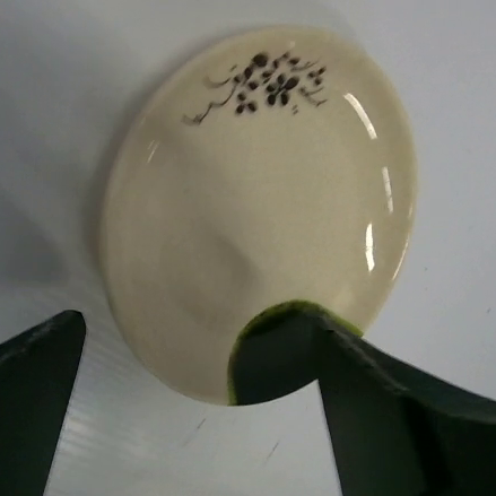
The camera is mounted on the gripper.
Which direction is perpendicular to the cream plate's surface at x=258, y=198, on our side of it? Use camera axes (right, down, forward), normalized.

[0.54, 0.33, -0.78]

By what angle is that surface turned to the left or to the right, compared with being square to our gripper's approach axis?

Right by 32 degrees

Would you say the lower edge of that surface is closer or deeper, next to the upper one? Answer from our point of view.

Deeper

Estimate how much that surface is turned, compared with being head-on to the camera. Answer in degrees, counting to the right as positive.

35

